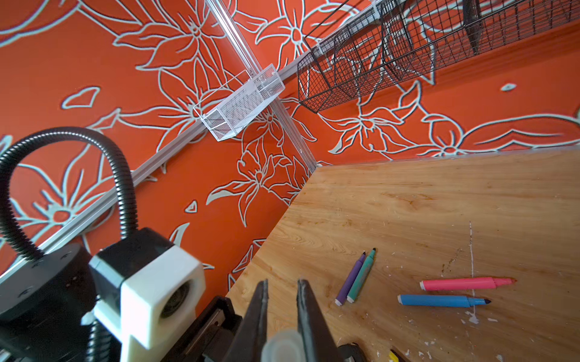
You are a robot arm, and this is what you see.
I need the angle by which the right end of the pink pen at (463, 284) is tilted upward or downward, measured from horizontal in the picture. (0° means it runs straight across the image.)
3 degrees up
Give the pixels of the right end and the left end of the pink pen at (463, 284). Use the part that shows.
(515, 281) and (420, 286)
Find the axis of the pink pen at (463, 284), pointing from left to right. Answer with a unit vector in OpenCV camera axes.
(0.82, -0.30, -0.48)
